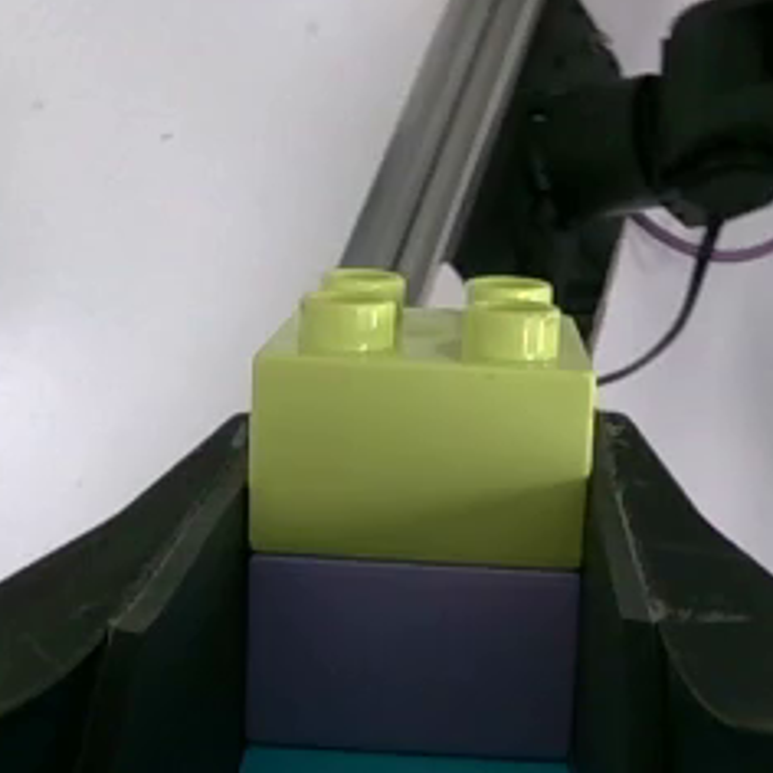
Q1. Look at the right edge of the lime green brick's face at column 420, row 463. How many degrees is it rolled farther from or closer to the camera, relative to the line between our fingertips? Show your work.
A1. Normal (right, down, forward): x=-0.08, y=0.14, z=-0.99
Line between the fingertips: x=1.00, y=0.01, z=-0.05
Result: closer to the camera by 2°

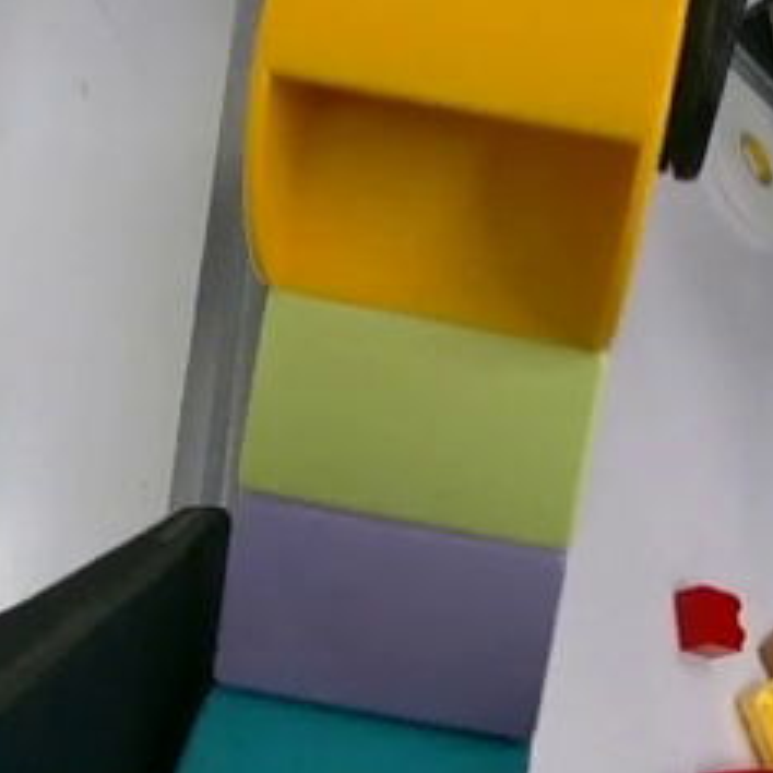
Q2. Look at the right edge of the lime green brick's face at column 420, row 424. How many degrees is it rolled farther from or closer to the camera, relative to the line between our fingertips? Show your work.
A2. Normal (right, down, forward): x=-0.09, y=0.16, z=-0.98
Line between the fingertips: x=0.99, y=0.01, z=-0.12
Result: farther from the camera by 2°

